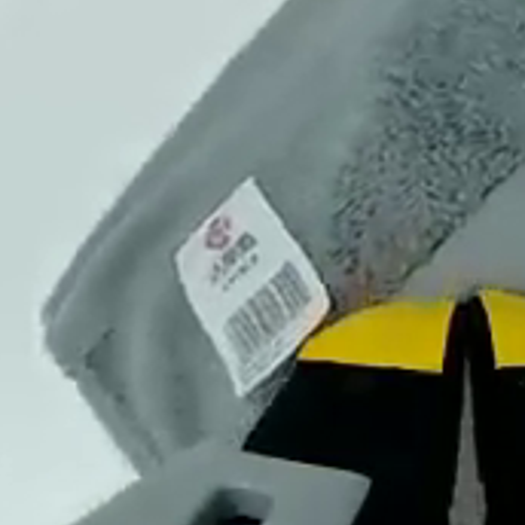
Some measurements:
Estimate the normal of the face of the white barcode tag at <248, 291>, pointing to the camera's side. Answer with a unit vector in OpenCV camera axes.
[-0.50, -0.19, -0.84]

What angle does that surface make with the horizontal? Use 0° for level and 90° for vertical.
4°

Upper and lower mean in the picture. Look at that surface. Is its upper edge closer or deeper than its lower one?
deeper

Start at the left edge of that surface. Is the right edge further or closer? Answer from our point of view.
closer

